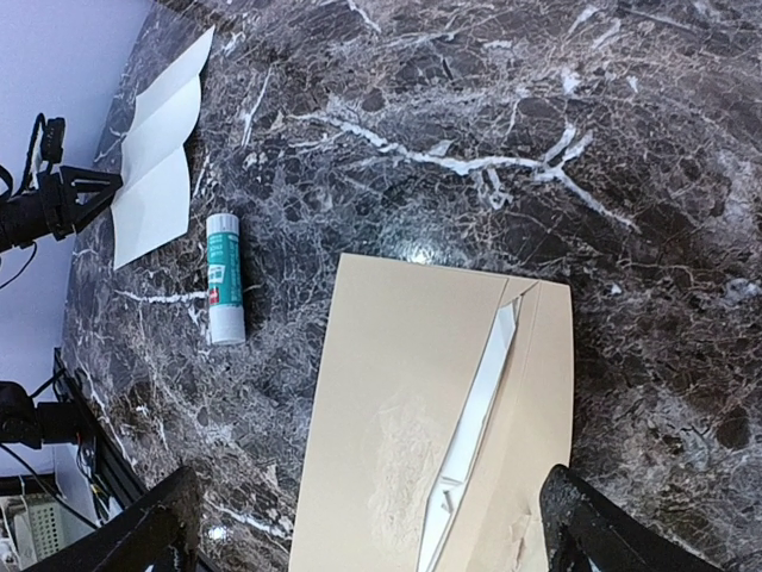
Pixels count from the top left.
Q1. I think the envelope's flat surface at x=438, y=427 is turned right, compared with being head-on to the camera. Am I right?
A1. No

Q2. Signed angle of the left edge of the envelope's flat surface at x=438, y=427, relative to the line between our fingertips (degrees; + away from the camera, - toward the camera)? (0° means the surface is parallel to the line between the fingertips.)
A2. 34

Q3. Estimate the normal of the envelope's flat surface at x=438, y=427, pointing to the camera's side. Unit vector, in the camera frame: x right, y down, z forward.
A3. x=-0.55, y=-0.11, z=-0.83

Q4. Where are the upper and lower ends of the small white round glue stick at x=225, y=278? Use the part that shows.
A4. x=222, y=213 and x=229, y=343

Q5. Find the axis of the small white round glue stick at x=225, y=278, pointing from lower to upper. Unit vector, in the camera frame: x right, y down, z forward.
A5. x=-0.15, y=-0.97, z=0.21

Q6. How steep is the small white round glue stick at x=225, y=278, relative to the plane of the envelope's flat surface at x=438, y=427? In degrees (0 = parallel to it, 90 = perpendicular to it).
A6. 1°

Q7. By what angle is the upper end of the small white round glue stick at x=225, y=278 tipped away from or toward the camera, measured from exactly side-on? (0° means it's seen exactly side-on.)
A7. Away from the camera by 16°

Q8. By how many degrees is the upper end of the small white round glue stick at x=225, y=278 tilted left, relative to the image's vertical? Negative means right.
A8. 3

